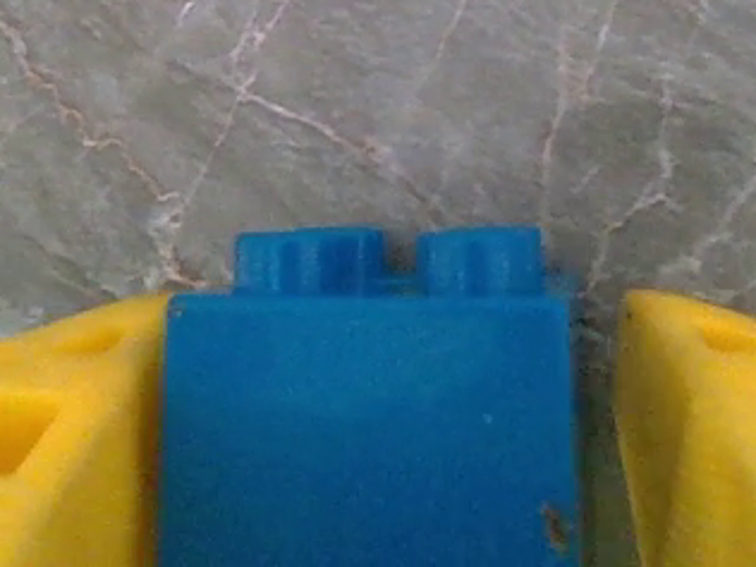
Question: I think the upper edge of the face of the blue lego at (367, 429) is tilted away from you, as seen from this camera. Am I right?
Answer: No

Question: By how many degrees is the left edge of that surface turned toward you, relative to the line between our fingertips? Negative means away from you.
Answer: -3

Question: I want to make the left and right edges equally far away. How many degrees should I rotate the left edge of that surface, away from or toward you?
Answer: Turn it 6 degrees toward me

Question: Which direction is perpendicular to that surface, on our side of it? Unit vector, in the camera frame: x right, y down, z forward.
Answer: [-0.08, 0.16, -0.98]

